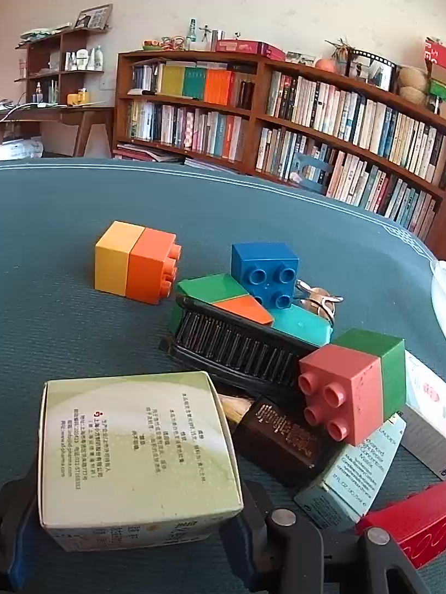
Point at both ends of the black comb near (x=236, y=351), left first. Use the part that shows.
(x=164, y=322) and (x=307, y=381)

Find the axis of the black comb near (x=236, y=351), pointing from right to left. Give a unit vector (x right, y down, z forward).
[-0.93, -0.33, 0.19]

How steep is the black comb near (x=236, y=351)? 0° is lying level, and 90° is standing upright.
5 deg.

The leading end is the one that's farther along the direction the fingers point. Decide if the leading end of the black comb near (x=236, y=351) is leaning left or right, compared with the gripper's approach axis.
Left.

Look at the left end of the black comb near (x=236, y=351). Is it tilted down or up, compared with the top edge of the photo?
Up.

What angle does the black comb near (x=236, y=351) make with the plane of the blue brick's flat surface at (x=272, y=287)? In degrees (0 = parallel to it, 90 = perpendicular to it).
33 deg.

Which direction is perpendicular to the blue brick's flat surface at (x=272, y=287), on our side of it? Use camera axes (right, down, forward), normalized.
[0.28, 0.36, -0.89]

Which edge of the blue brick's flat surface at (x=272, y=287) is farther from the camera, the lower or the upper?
Lower.

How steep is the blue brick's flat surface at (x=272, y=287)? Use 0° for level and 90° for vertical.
73 deg.

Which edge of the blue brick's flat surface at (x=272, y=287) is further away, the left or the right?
Right.

